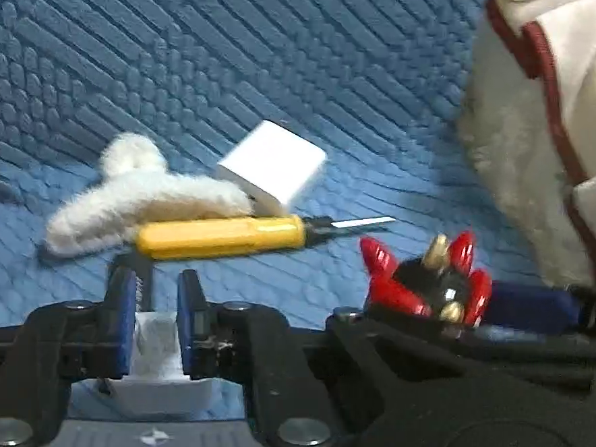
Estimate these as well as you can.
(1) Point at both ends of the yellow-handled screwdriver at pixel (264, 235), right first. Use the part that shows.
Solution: (394, 221) and (134, 245)
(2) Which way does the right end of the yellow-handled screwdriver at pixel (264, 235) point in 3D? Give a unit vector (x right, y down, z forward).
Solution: x=0.92, y=-0.08, z=0.39
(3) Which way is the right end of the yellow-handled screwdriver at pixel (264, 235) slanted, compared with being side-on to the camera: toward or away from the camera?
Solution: Away.
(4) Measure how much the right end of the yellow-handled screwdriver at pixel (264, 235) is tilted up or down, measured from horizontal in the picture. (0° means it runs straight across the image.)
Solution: Up by 5 degrees.
